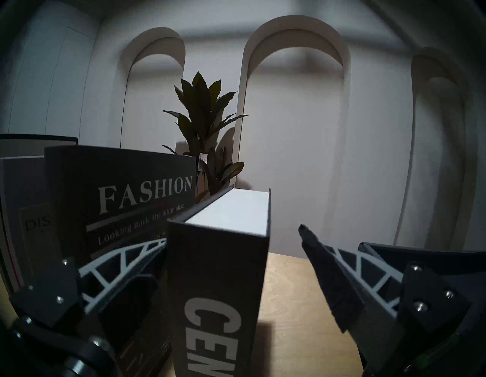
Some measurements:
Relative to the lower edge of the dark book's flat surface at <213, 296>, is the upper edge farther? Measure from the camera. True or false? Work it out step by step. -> Normal (right, down, forward): (-0.15, 0.13, -0.98)
Result: False.
